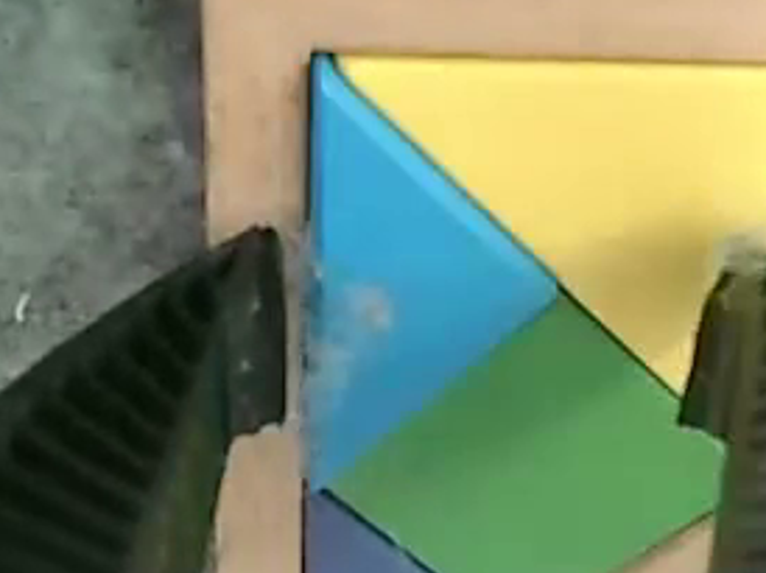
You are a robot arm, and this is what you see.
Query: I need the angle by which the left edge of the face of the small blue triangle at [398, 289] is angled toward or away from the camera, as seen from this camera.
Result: Toward the camera by 2°.
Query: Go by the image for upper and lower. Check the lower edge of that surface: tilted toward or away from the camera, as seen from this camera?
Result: Away from the camera.
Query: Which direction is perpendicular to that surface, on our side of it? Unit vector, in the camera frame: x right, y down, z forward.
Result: (0.02, 0.59, -0.81)
